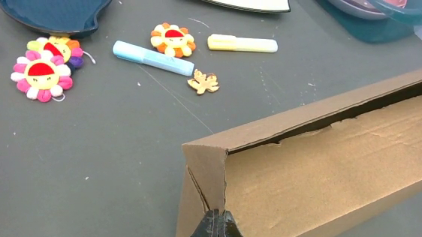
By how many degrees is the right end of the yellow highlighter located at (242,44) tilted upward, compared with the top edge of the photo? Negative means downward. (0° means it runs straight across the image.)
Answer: -4
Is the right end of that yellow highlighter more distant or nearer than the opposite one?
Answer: more distant
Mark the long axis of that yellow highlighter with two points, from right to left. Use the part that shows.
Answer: (277,47) and (207,41)
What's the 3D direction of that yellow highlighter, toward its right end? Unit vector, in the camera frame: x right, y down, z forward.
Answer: x=0.97, y=0.00, z=0.24
